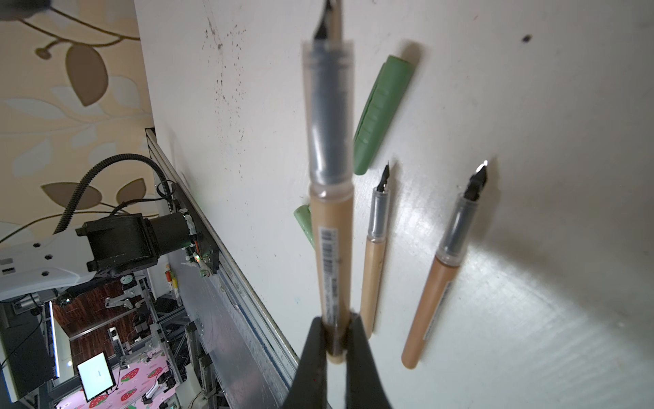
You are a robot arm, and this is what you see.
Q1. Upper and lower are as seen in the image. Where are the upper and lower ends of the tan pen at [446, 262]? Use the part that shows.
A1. [483, 160] and [407, 368]

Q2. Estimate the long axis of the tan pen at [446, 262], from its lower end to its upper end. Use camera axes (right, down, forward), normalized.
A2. x=0.11, y=-0.90, z=-0.42

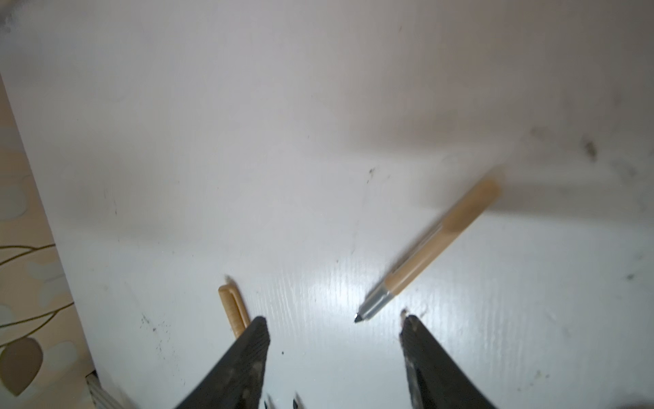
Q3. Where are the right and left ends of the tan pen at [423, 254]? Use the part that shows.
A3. [498, 180] and [355, 322]

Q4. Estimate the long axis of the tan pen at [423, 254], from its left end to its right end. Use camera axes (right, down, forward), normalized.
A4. x=0.48, y=-0.72, z=-0.50

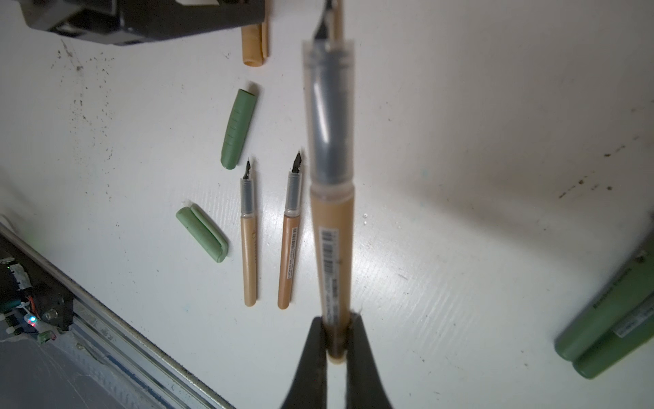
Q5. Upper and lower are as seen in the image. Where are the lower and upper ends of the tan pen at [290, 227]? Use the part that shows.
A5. [283, 309] and [297, 151]

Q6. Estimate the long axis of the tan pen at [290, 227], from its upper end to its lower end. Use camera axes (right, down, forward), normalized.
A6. x=-0.12, y=0.96, z=0.25

